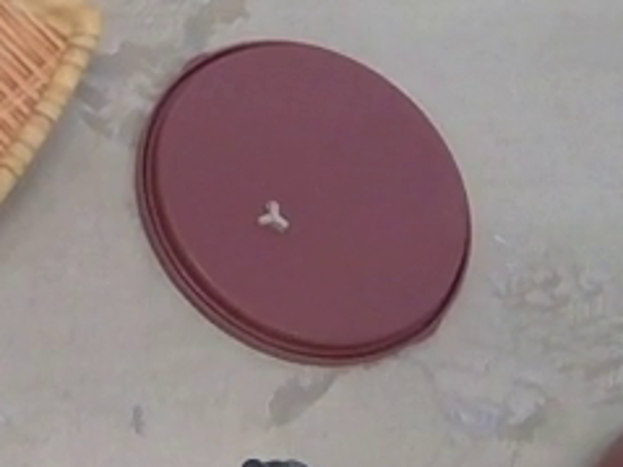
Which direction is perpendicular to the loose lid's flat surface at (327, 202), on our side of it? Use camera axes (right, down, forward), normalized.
x=0.44, y=-0.40, z=-0.81
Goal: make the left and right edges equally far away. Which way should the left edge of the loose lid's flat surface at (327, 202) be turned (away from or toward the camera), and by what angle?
turn it 29° away from the camera
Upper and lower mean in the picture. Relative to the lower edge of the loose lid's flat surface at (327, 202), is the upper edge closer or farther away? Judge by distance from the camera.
farther away
